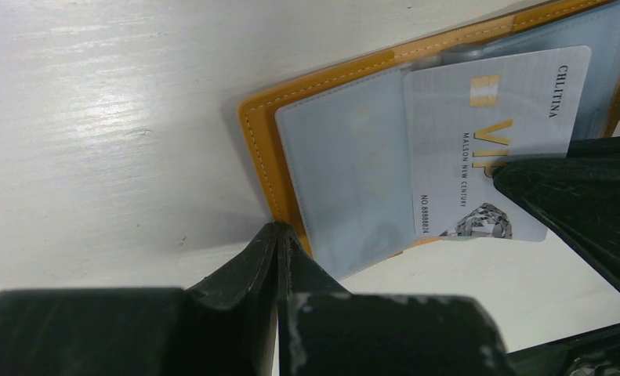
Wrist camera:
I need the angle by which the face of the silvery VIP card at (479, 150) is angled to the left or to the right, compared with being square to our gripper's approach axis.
to the left by 11°
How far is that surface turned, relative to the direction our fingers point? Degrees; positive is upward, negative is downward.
15
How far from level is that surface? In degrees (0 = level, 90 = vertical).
24°
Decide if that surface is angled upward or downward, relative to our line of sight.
downward
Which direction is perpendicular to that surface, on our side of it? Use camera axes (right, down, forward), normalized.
(-0.16, 0.56, -0.81)
